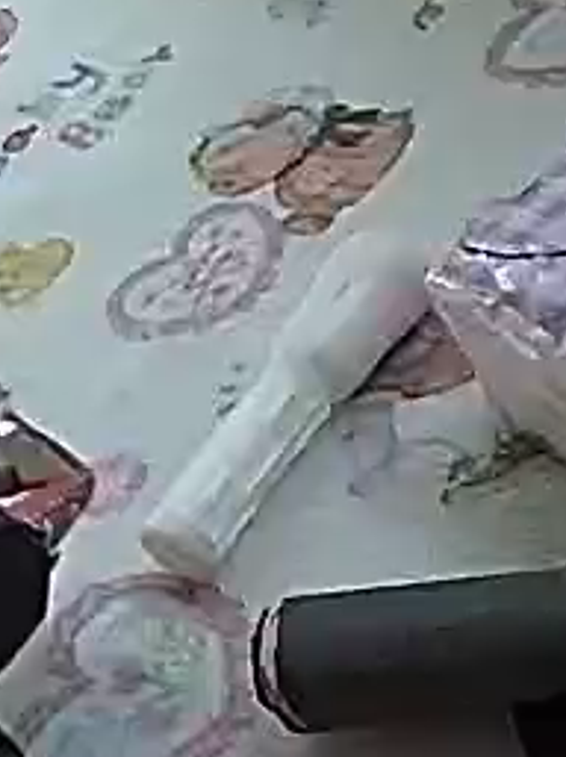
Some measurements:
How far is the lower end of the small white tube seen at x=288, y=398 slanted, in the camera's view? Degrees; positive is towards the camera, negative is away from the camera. 25
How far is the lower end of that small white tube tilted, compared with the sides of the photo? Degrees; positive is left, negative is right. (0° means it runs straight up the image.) 37
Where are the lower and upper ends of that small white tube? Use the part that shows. x=162, y=568 and x=417, y=231
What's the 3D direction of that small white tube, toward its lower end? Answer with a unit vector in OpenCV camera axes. [-0.56, 0.72, -0.42]
